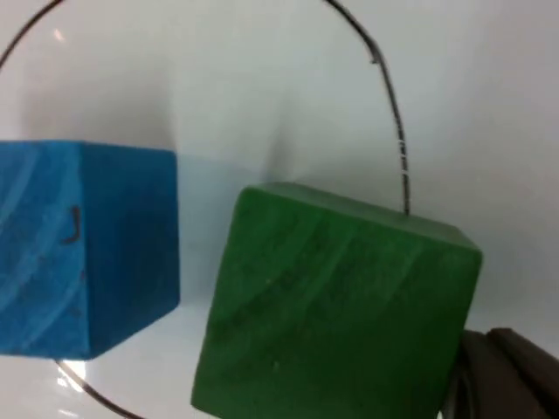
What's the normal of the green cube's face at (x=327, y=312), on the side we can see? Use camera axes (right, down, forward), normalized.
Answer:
[-0.17, -0.03, -0.98]
